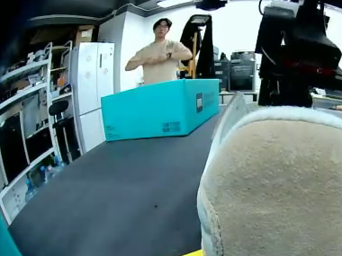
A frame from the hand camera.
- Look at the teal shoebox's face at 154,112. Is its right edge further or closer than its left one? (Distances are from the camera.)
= Closer
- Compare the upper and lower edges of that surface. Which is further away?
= The lower edge
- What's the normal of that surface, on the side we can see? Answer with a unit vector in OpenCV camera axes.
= [-0.44, 0.26, -0.86]
